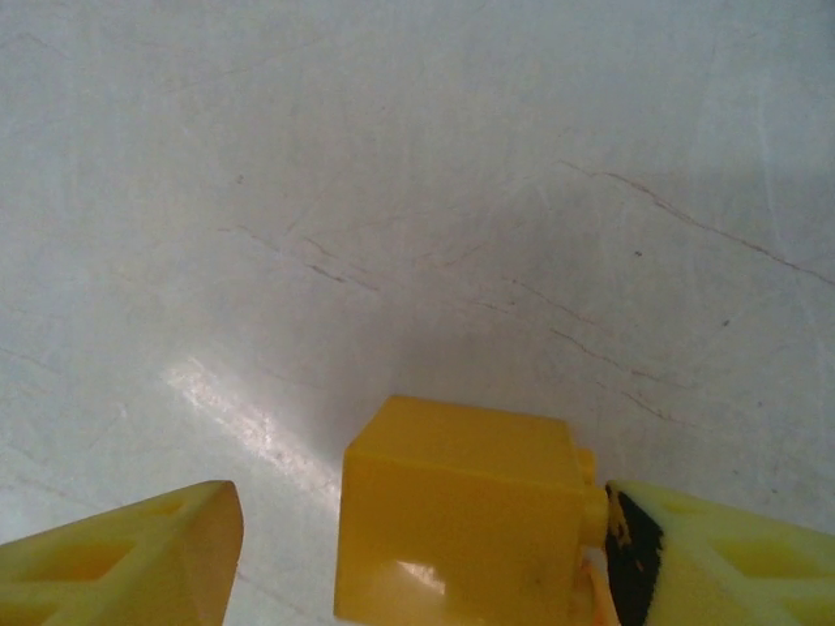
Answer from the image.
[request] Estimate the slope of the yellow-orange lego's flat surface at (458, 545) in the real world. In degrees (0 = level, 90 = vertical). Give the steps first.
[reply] Normal (right, down, forward): (-0.17, 0.07, -0.98)
Up: (-0.19, 0.13, -0.97)
Result: 4 degrees
